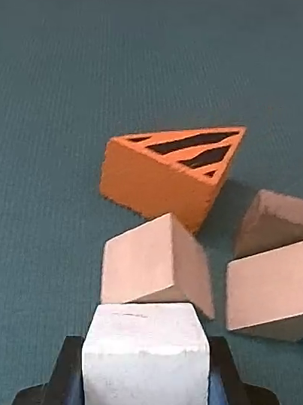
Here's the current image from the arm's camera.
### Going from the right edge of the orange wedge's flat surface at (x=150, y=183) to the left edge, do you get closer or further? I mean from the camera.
further

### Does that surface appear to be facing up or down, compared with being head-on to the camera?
down

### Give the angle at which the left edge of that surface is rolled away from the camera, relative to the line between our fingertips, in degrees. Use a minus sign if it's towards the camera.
26

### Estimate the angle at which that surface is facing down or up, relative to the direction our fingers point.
down by 27°

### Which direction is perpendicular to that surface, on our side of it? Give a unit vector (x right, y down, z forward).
(-0.43, 0.56, -0.71)

